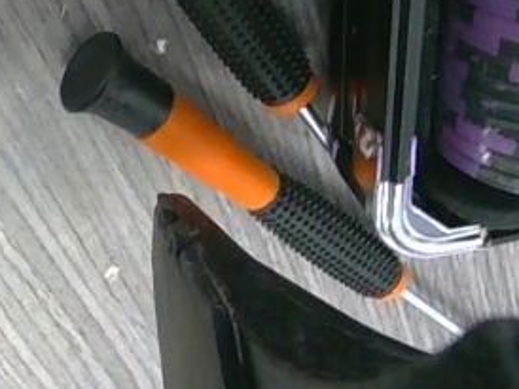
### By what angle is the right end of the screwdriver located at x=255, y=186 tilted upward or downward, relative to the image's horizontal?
Downward by 35°.

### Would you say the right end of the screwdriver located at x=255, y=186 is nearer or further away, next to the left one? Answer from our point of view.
Further away.

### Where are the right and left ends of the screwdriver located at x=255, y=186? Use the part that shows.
x=461, y=332 and x=72, y=56

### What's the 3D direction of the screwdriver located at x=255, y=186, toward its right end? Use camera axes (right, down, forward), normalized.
[0.63, 0.45, 0.63]

